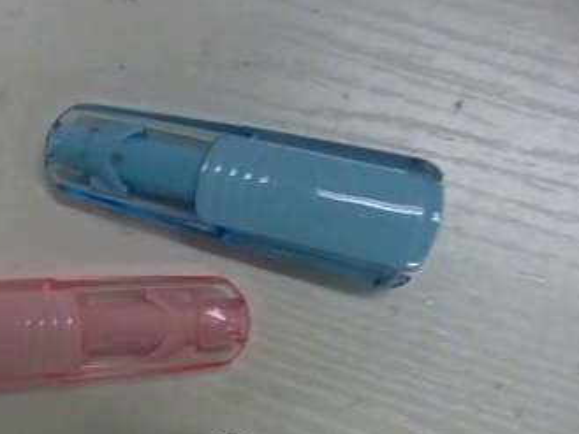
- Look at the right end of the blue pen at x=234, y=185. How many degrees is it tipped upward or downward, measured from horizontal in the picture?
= 14 degrees downward
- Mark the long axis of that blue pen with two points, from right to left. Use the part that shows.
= x=435, y=237 and x=47, y=139
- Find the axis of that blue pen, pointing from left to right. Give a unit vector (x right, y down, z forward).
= (0.96, 0.28, -0.05)
